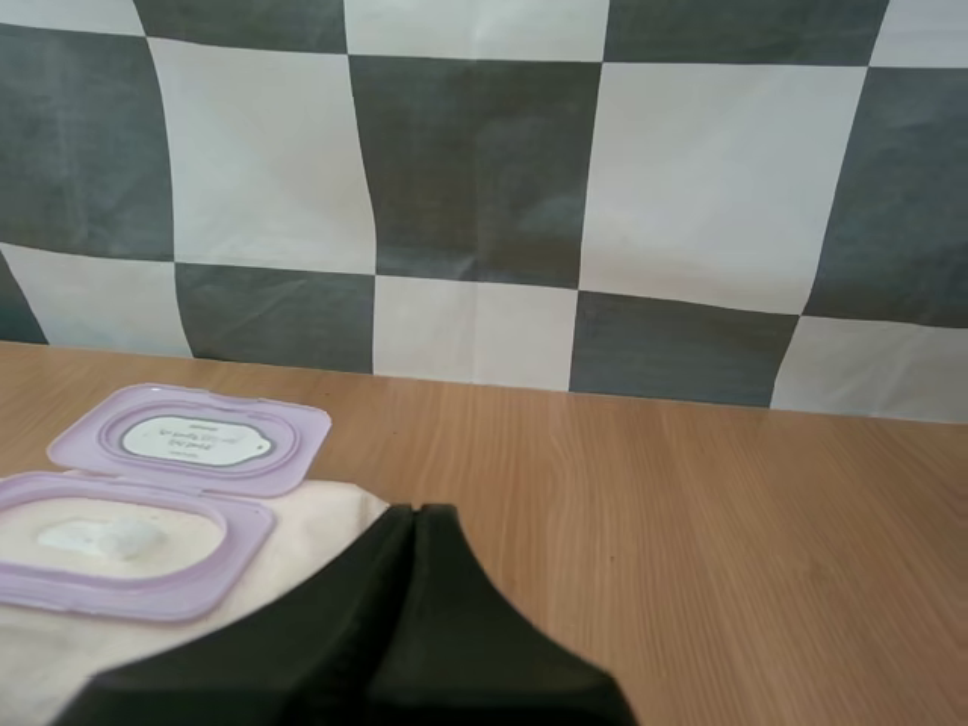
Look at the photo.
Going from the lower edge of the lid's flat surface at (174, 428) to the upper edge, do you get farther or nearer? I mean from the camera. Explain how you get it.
Normal (right, down, forward): [0.16, -0.85, -0.51]
Result: Farther
